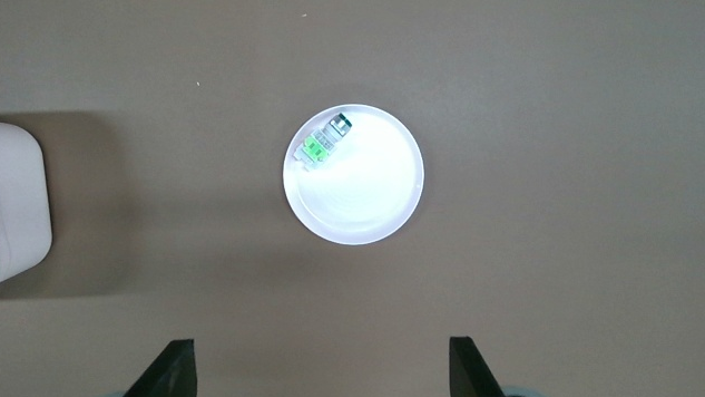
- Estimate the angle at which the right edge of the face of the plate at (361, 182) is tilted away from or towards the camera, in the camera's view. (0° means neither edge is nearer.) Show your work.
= Normal (right, down, forward): [-0.04, 0.12, -0.99]
Result: 1° towards
